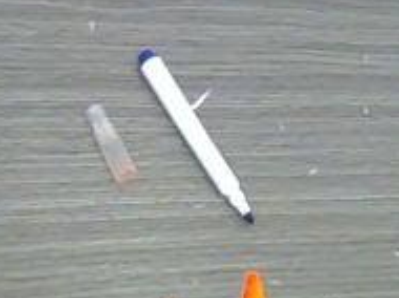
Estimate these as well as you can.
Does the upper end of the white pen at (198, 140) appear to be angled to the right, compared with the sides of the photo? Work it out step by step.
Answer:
Ends: upper (142, 52); lower (251, 222)
Result: no
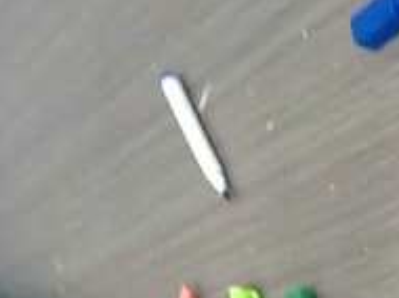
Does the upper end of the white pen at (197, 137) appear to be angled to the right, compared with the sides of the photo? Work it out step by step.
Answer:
Ends: upper (165, 73); lower (227, 199)
Result: no
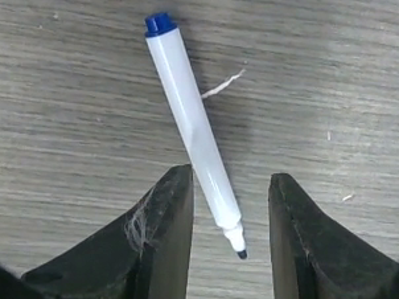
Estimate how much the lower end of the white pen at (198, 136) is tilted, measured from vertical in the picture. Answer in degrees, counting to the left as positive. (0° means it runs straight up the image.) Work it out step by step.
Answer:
Ends: lower (242, 259); upper (154, 14)
Result: -20
